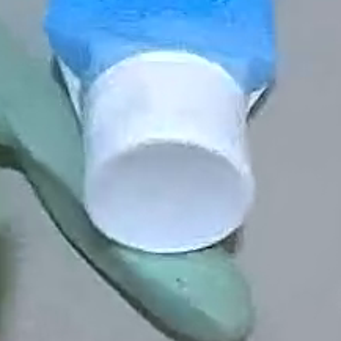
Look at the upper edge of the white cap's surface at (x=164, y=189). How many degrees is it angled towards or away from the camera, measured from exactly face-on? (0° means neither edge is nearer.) 40 deg towards the camera
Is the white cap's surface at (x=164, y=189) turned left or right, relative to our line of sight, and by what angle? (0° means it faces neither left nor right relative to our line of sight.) 3 deg right
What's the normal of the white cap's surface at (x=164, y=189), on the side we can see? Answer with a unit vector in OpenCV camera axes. (0.05, 0.63, -0.78)
